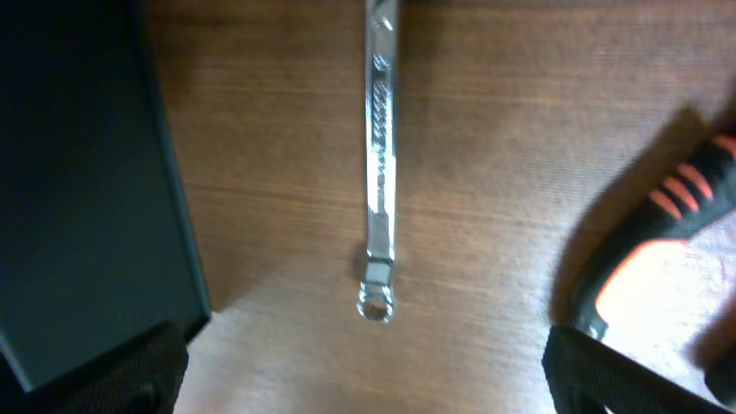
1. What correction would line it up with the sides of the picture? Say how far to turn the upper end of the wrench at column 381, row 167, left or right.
0 deg
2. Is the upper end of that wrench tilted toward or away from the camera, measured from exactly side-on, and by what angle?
23 deg toward the camera
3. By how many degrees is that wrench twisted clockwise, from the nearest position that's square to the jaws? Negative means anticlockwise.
-1
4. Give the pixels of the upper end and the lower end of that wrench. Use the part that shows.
column 381, row 0 and column 381, row 322
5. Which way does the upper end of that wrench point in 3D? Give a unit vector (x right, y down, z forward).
[-0.02, -0.90, -0.43]
